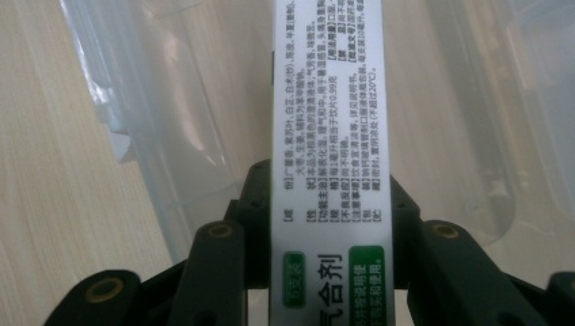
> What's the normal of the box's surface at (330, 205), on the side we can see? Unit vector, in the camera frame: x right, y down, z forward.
(0.01, -0.16, -0.99)
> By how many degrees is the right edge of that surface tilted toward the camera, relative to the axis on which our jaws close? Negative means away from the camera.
0
